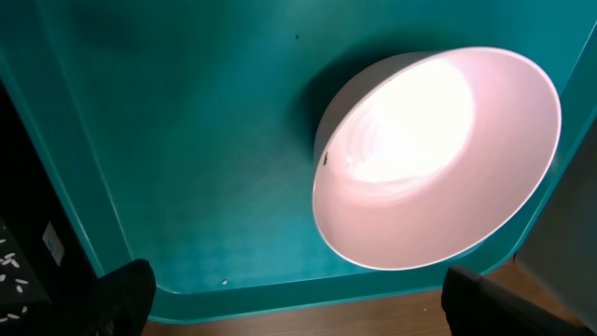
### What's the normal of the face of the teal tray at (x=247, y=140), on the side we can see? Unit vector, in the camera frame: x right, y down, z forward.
[0.16, 0.52, -0.84]

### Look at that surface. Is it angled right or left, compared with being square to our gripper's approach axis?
Right.

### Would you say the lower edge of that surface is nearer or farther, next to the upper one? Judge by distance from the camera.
Farther.

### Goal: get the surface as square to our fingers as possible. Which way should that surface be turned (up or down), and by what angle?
Turn it 6° up.

